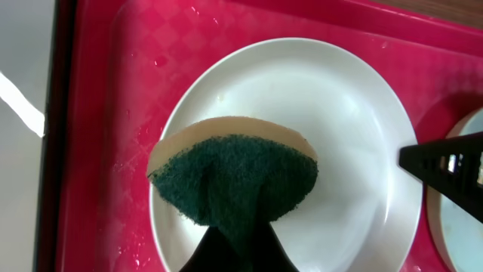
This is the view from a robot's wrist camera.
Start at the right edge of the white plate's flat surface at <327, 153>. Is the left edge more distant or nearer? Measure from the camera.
Nearer.
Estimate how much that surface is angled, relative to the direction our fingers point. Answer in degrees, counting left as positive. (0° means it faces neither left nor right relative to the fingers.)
-17
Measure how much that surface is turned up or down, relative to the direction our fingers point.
26° up.
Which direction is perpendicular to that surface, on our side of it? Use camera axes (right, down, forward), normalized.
x=0.26, y=-0.01, z=-0.97
